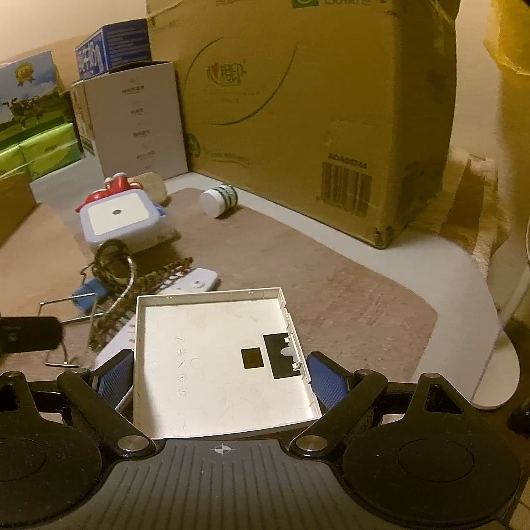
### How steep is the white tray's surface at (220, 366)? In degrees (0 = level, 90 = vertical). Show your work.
Normal (right, down, forward): x=0.15, y=-0.71, z=-0.69
Up: x=-0.01, y=-0.78, z=-0.63
Result: 10 degrees

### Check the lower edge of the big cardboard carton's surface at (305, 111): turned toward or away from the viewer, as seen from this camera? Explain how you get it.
Normal (right, down, forward): x=-0.70, y=0.45, z=-0.56
Result: Away

